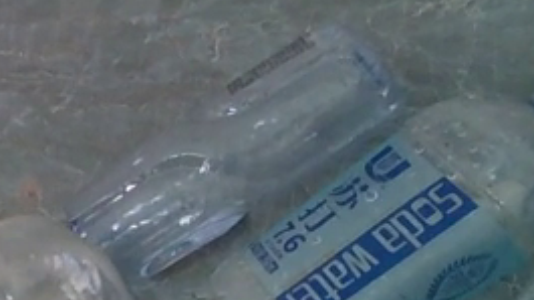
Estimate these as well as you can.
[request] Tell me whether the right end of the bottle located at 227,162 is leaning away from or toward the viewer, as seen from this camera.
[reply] toward the viewer
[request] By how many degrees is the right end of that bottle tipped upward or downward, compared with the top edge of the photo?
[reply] 36° upward
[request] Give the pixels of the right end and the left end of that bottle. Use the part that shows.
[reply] 374,53 and 96,258
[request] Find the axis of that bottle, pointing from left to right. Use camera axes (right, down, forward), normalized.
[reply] x=0.78, y=-0.62, z=-0.11
